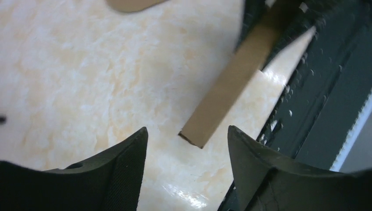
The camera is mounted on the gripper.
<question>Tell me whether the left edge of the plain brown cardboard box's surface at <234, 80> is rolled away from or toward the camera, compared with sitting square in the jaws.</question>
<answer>Away from the camera.</answer>
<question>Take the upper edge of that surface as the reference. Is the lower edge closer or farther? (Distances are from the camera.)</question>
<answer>Closer.</answer>
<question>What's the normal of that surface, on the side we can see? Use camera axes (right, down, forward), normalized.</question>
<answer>x=-0.25, y=-0.19, z=-0.95</answer>
